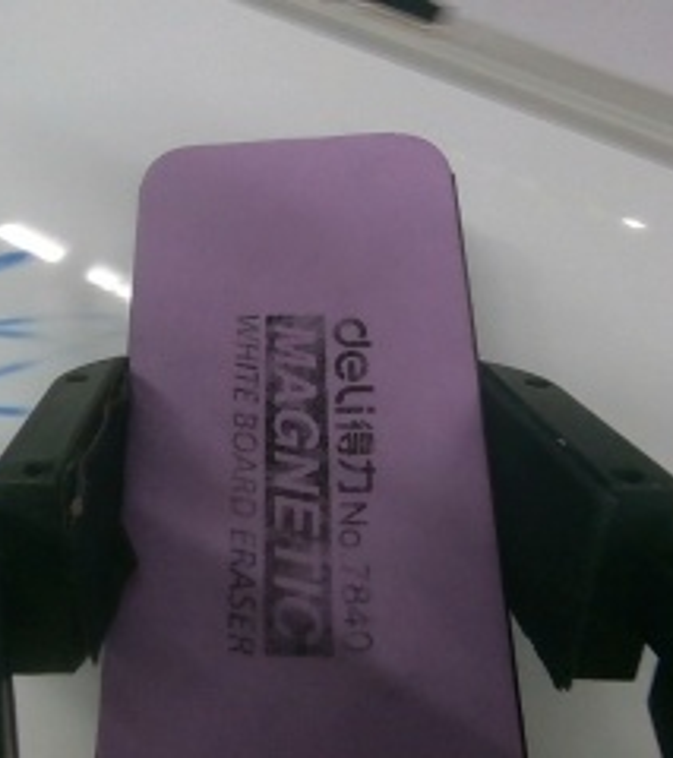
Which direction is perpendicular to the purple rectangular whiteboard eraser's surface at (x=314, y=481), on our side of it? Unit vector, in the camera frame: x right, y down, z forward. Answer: (0.04, -0.29, -0.96)
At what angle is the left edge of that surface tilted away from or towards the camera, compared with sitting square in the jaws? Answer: Away by 7°.
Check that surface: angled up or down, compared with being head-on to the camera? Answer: Up.
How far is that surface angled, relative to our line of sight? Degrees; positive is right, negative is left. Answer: 1
